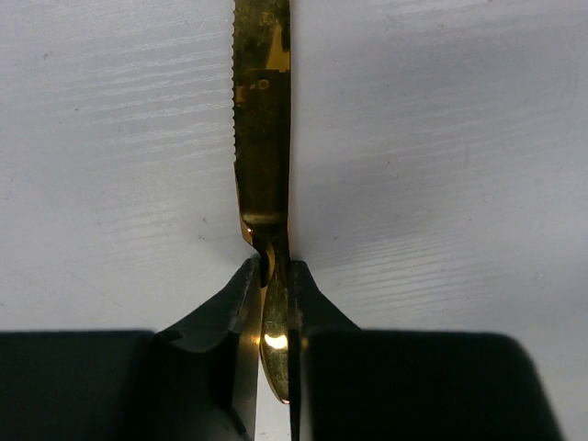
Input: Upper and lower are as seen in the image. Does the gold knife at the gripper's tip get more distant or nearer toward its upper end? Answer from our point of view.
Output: nearer
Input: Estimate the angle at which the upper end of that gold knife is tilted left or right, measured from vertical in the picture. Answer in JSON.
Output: {"direction": "left", "degrees": 3}
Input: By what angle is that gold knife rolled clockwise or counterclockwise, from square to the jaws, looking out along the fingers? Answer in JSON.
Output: {"direction": "counterclockwise", "degrees": 2}
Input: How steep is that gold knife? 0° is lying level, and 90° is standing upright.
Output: 3°
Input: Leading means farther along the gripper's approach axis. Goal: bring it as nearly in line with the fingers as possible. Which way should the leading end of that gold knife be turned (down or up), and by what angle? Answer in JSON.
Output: {"turn": "down", "degrees": 67}
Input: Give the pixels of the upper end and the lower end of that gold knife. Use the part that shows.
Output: <254, 0> and <278, 402>
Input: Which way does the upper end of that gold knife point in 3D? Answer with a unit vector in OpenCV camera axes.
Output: x=-0.02, y=-0.90, z=-0.44
